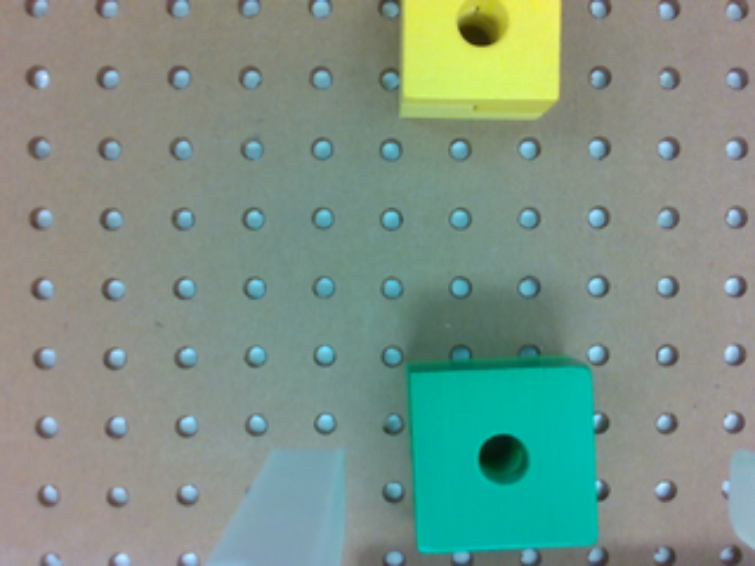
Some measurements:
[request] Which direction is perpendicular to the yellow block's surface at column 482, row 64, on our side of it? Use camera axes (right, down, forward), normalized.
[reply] (0.01, 0.03, -1.00)
